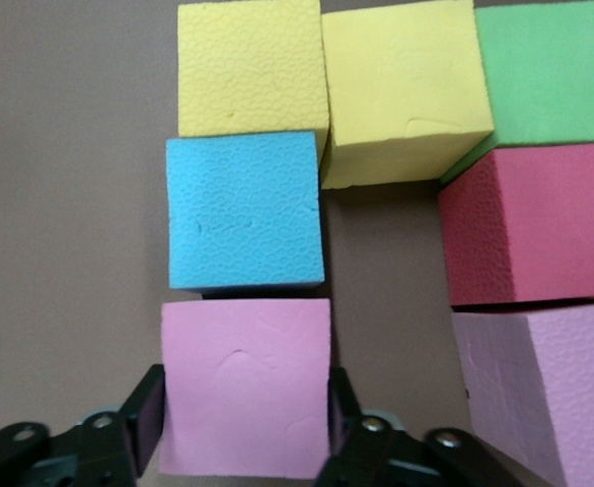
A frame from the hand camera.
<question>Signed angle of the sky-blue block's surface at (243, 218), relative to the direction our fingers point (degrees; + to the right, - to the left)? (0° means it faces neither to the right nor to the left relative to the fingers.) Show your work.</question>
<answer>Normal (right, down, forward): x=0.04, y=-0.18, z=-0.98
Fingers: x=-0.06, y=-0.08, z=1.00
Result: -1</answer>
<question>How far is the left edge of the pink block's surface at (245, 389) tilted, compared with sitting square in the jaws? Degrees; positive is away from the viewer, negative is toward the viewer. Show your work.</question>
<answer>Normal (right, down, forward): x=0.00, y=-0.15, z=-0.99
Line between the fingertips: x=1.00, y=-0.02, z=0.06
Result: 3</answer>
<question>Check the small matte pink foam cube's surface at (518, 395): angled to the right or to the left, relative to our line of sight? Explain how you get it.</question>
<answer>Normal (right, down, forward): x=-0.99, y=0.12, z=-0.09
Result: Left.</answer>
